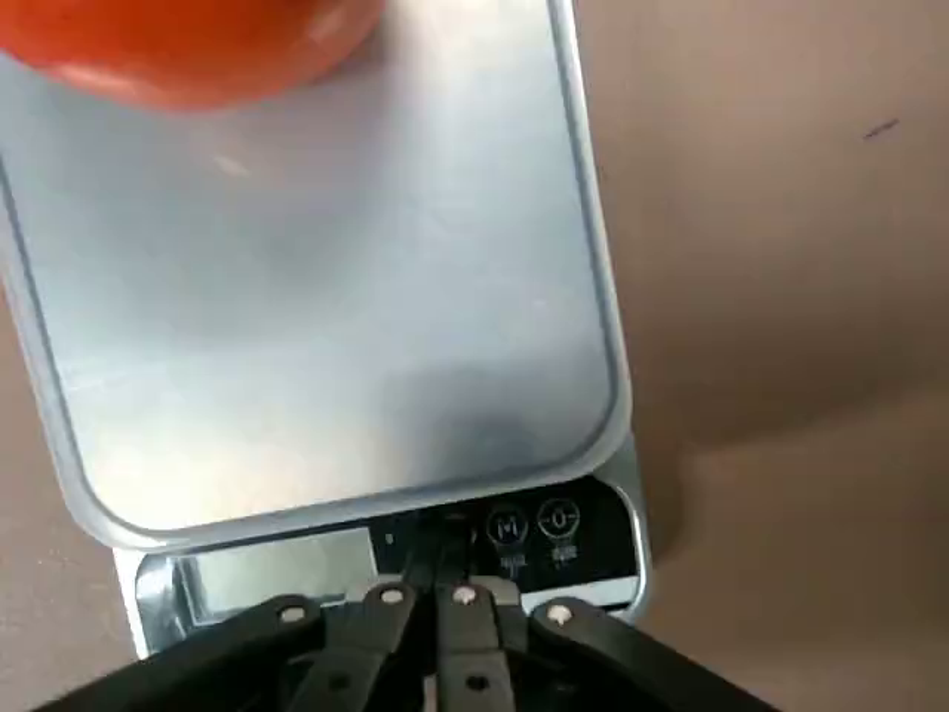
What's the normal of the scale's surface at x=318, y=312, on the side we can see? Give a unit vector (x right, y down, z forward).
[0.01, 0.07, -1.00]
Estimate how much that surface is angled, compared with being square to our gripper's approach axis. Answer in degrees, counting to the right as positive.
2
